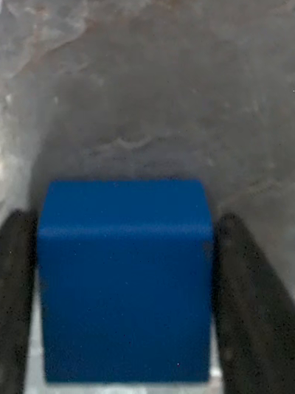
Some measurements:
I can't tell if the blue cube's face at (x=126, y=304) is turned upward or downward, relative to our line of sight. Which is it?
Down
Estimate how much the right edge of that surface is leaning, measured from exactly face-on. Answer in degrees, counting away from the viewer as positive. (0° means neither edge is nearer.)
3
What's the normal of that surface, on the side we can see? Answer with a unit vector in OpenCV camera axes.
[0.07, 0.50, -0.86]
